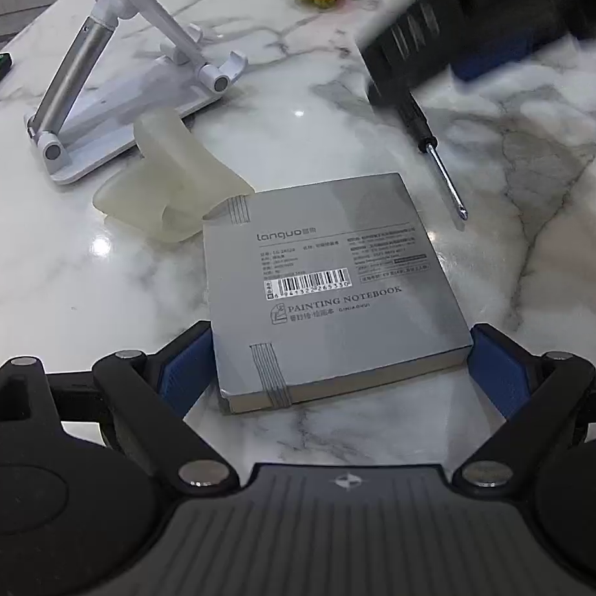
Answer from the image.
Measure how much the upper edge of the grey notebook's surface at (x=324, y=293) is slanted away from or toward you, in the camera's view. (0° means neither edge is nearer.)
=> Away from me by 36 degrees
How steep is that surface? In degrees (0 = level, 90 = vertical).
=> 4 degrees
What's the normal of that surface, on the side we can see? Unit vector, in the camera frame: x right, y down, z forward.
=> x=-0.04, y=-0.57, z=-0.82
